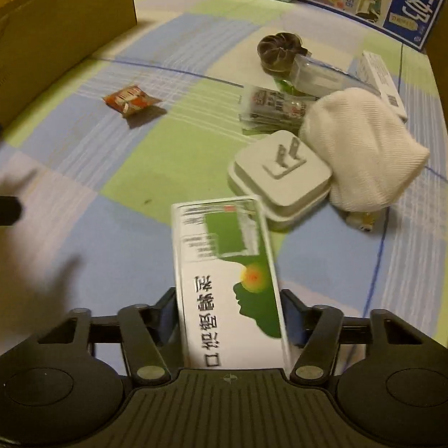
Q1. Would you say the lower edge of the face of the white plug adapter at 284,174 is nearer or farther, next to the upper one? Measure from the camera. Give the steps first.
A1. Normal (right, down, forward): [0.00, -0.44, -0.90]
Result: Nearer.

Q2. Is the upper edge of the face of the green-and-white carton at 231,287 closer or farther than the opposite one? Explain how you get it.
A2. Normal (right, down, forward): [-0.01, -0.52, -0.85]
Result: Farther.

